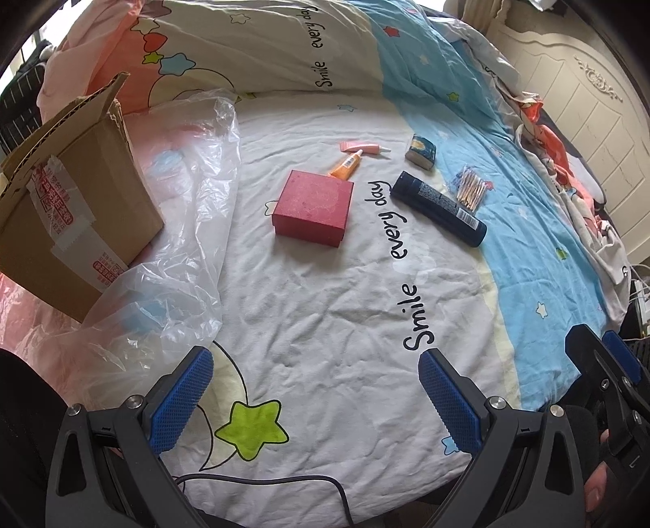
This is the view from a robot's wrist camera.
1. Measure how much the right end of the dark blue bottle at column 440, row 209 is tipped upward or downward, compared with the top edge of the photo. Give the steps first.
Ends: right column 482, row 240; left column 395, row 180
Result: 35° down
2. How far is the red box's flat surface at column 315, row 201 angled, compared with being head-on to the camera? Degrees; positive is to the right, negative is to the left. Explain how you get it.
Normal (right, down, forward): x=0.12, y=-0.47, z=-0.88
Result: 6
